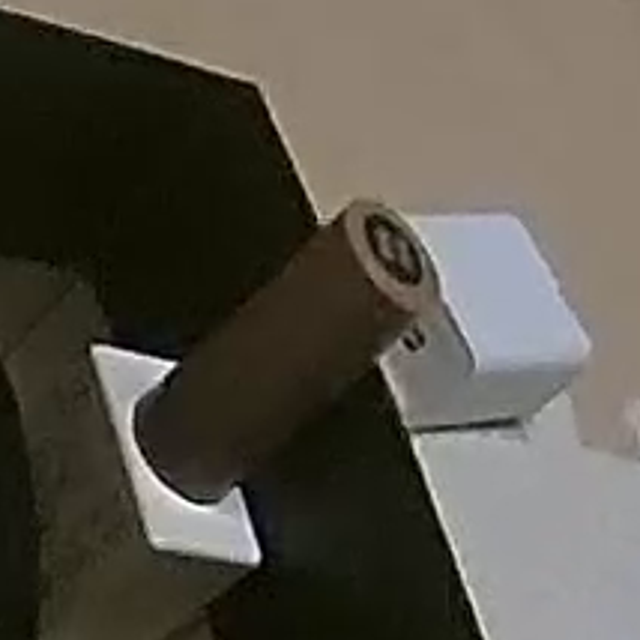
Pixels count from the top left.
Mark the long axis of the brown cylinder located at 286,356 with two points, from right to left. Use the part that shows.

414,232 and 155,478

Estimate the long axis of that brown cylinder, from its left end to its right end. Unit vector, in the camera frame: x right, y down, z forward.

x=0.64, y=-0.57, z=-0.52

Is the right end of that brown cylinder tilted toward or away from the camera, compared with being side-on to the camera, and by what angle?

toward by 33°

